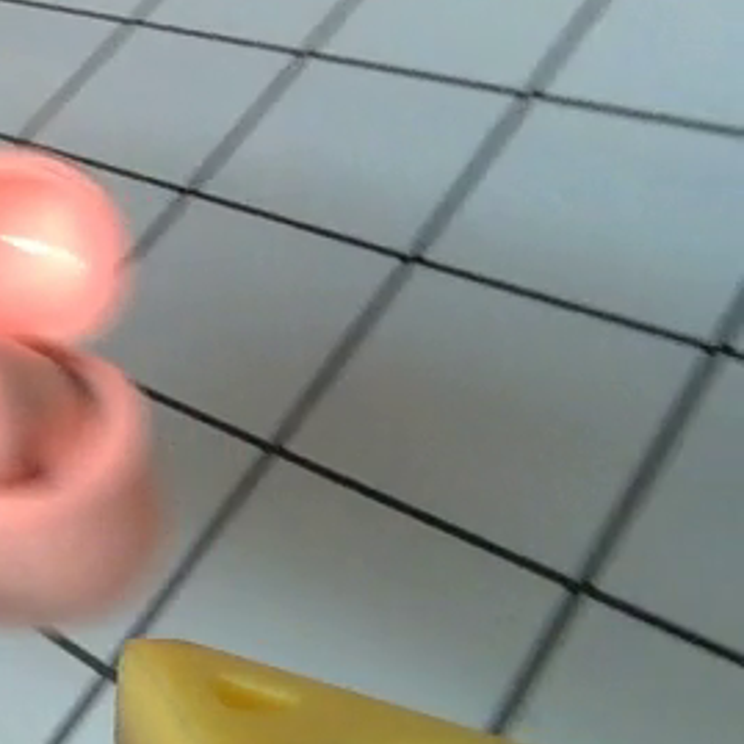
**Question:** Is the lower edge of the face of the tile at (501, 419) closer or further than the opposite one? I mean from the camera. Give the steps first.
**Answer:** Normal (right, down, forward): [-0.04, -0.61, -0.79]
Result: Closer

